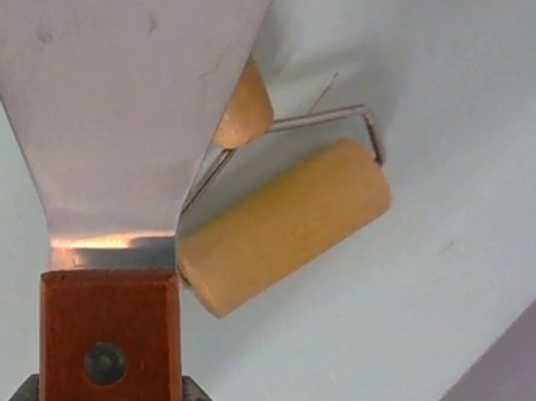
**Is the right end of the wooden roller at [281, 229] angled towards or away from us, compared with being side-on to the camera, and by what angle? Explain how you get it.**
Ends: right [377, 163]; left [192, 290]
Axis, left to right (right, down, forward): x=0.79, y=-0.54, z=0.29
Result: 17 degrees away from us.

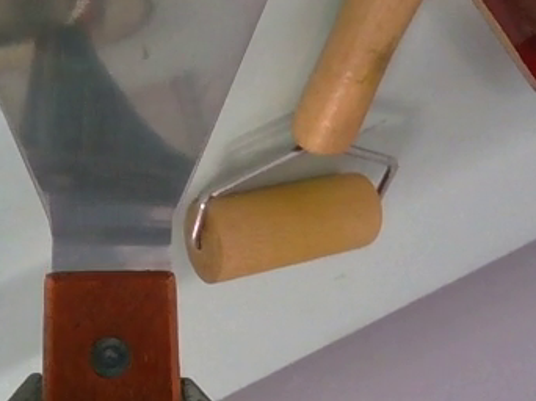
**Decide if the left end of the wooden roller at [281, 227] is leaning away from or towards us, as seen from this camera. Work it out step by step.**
Ends: left [187, 247]; right [381, 205]
Axis, right to left (right, down, forward): x=-0.84, y=0.15, z=-0.53
Result: Towards us.

